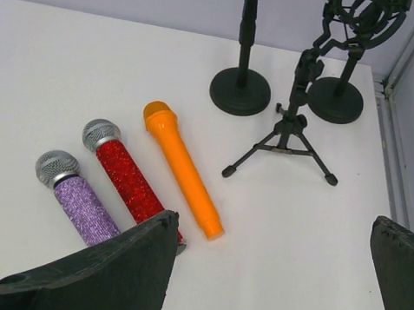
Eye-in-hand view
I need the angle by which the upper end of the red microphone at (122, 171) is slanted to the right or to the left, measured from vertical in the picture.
30 deg to the left

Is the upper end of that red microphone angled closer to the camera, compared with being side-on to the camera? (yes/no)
no

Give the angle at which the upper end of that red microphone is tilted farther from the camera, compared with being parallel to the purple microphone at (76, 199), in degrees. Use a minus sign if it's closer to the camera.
3

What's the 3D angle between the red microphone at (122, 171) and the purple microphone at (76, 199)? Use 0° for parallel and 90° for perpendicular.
6 deg

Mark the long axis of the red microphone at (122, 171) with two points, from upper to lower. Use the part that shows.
(93, 121) and (149, 218)

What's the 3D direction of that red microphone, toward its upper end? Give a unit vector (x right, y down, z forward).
(-0.50, -0.74, 0.45)

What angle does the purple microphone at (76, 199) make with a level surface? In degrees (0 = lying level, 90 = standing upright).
6 deg

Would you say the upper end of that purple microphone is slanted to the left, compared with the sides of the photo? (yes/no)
yes

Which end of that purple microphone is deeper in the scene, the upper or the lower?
the upper end

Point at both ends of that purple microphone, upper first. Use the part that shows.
(45, 153) and (106, 242)

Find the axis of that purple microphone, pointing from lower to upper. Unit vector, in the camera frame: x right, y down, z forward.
(-0.58, -0.72, 0.38)

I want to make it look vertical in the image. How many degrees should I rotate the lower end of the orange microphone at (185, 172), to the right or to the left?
turn it 26 deg to the left

